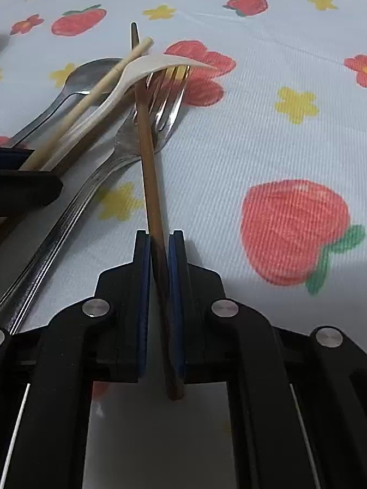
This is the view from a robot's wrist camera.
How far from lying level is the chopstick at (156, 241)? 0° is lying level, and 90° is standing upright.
3°

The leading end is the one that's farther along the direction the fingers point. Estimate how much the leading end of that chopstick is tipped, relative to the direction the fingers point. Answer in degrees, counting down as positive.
-39

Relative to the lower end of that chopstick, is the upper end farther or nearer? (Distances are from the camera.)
farther

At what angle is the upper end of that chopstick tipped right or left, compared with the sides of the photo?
6° left

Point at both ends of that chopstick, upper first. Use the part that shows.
(141, 80) and (173, 400)

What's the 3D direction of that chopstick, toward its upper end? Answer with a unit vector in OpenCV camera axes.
(-0.13, -0.92, 0.36)

